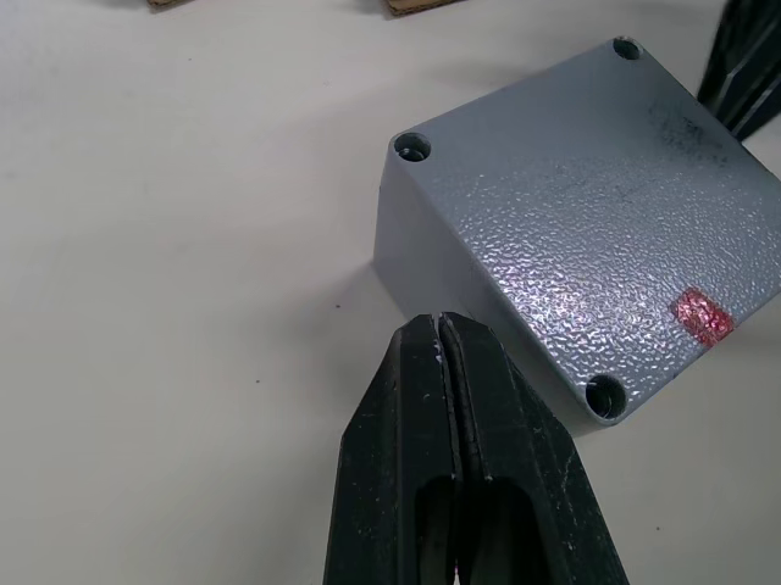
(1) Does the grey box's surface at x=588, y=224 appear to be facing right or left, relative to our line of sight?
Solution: right
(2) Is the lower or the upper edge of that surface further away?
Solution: the upper edge
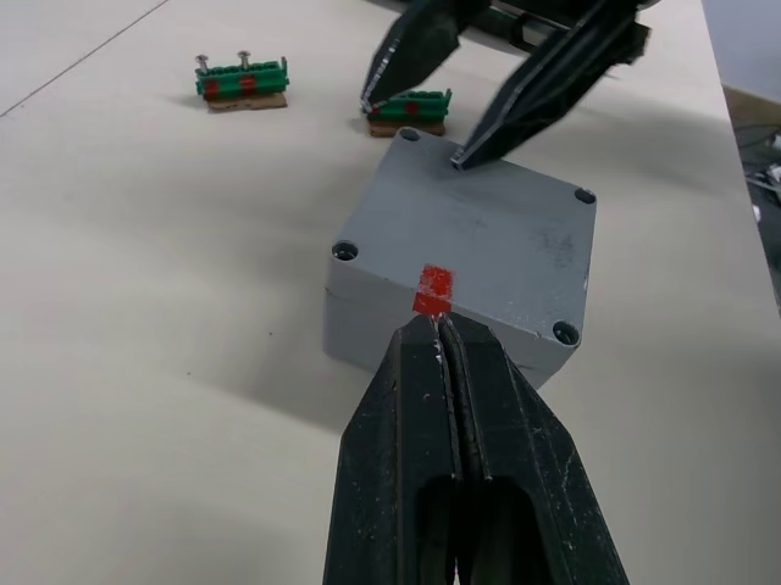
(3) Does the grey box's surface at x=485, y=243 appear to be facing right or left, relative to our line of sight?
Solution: right
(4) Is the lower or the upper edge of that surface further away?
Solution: the upper edge
